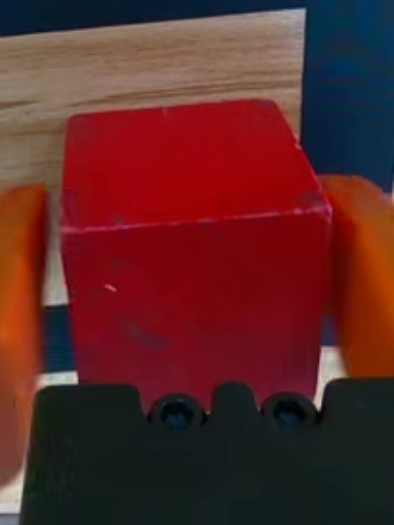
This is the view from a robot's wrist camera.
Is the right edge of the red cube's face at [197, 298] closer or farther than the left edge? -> farther
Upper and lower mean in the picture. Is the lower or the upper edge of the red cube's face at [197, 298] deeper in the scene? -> the lower edge
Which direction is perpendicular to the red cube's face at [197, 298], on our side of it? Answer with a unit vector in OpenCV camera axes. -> (0.16, 0.59, -0.79)
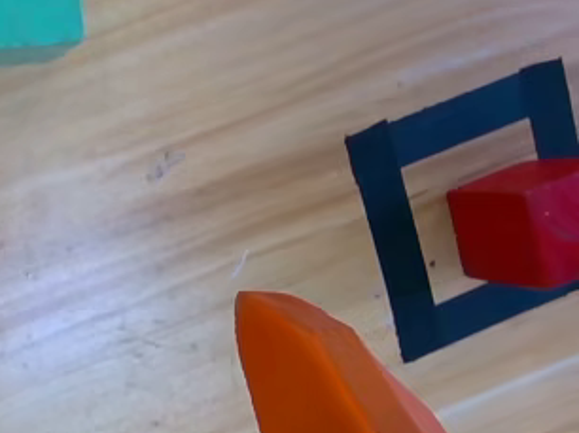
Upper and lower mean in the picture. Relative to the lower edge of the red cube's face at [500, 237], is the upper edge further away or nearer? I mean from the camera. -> nearer
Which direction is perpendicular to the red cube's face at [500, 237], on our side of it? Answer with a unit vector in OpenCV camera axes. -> (-0.83, 0.30, -0.48)
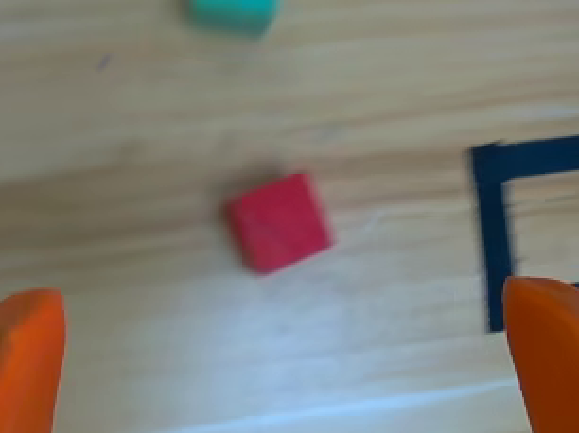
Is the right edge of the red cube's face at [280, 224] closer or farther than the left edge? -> farther
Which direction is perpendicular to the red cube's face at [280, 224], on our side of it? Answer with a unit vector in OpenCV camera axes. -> (0.20, -0.02, -0.98)
